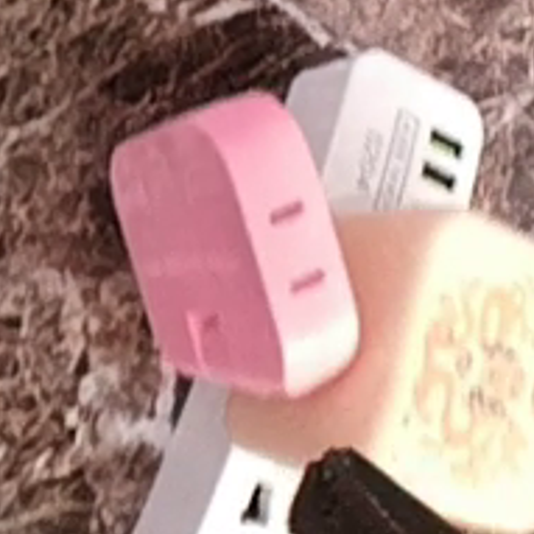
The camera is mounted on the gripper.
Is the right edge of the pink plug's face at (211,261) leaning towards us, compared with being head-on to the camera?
yes

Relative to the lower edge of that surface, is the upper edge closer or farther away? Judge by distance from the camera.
closer

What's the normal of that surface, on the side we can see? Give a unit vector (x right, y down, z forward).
[-0.84, 0.32, -0.44]

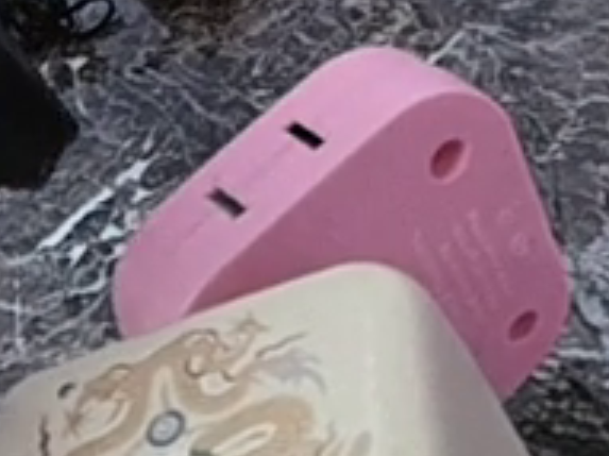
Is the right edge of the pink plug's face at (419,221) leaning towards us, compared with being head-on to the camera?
no

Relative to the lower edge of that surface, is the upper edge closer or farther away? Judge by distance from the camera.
closer

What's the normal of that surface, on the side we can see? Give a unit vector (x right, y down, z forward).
[0.57, 0.43, -0.70]

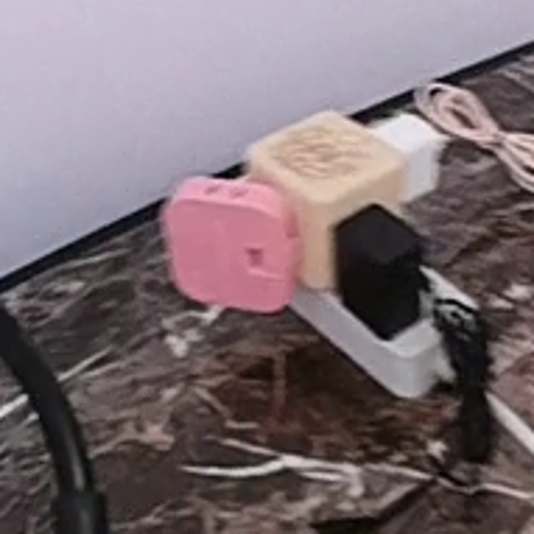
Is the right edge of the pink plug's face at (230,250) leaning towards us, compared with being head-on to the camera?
yes

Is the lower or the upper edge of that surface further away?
lower

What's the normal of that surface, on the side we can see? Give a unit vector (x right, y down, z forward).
[-0.26, 0.64, -0.72]

